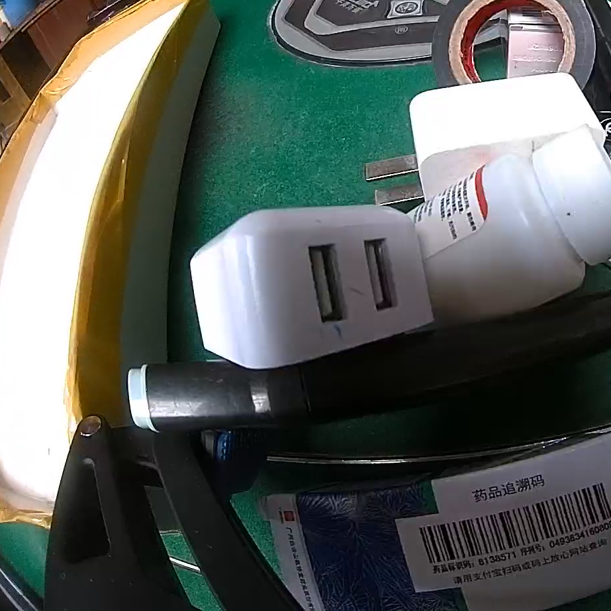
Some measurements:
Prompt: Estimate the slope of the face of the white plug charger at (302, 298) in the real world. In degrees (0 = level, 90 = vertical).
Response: 49 degrees

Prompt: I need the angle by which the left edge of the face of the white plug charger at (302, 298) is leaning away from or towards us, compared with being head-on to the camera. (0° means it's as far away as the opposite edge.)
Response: towards us by 21 degrees

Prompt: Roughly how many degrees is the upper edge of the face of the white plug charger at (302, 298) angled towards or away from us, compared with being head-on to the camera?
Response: 0 degrees

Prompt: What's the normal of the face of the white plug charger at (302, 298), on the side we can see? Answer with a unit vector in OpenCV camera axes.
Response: [0.36, 0.01, -0.93]

